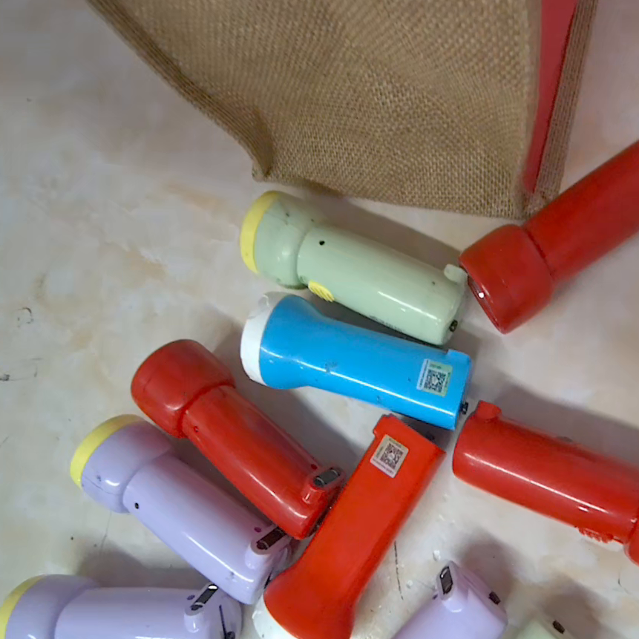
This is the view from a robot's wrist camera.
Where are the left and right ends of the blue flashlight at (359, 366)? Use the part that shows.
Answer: (243, 328) and (464, 400)
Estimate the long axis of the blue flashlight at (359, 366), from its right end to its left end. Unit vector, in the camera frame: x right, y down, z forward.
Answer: (-0.90, -0.26, 0.36)
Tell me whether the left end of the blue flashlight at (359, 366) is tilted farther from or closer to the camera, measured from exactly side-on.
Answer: Farther from the camera
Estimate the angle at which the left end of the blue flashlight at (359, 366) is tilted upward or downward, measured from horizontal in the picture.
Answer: Upward by 18°
